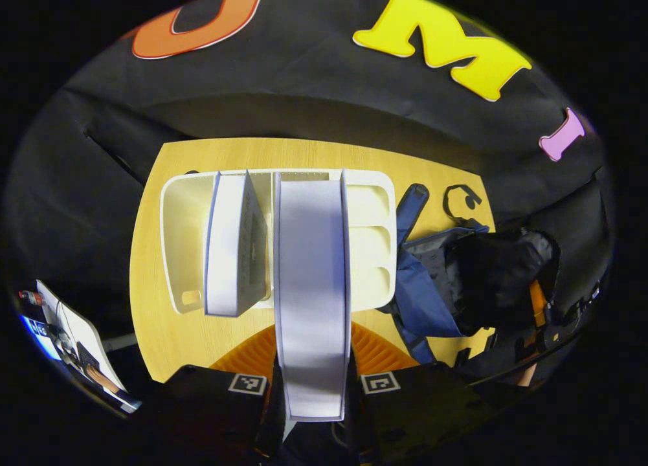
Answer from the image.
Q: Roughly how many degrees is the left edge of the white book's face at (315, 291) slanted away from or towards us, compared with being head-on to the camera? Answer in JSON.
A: {"direction": "towards", "degrees": 2}
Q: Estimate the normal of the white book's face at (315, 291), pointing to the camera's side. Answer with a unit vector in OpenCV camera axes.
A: x=0.08, y=-0.23, z=-0.97
